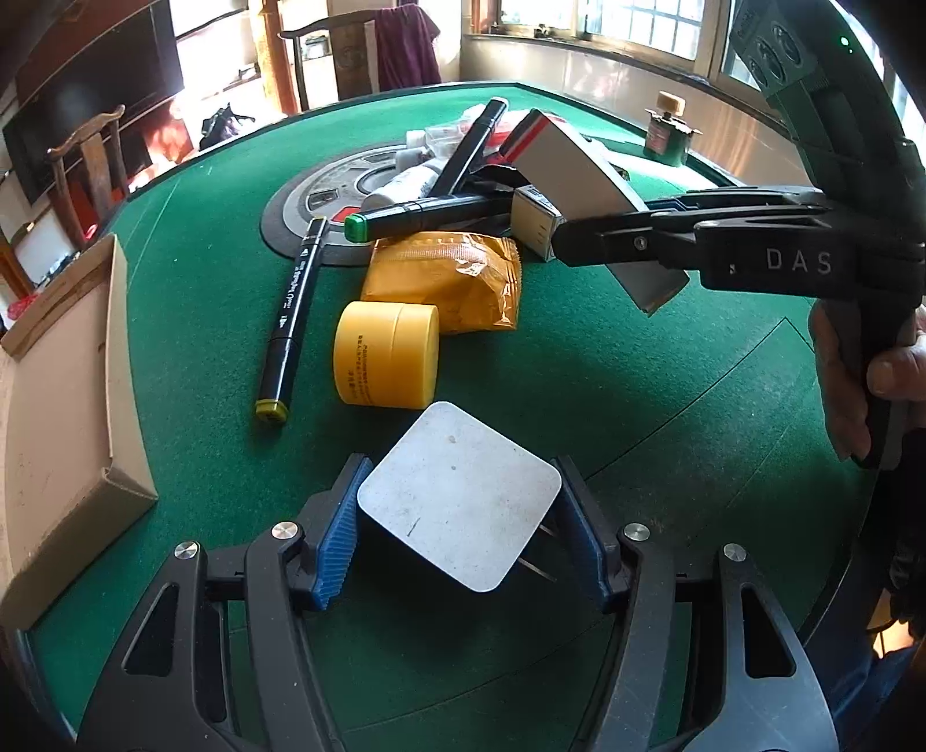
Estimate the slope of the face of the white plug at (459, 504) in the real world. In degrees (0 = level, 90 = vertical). 6°
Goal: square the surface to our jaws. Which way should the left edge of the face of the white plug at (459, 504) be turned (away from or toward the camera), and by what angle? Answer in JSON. {"turn": "away", "degrees": 4}
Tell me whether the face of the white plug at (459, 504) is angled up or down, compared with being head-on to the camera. up
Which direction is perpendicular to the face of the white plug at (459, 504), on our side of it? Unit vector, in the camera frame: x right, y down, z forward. [0.09, -0.55, -0.83]
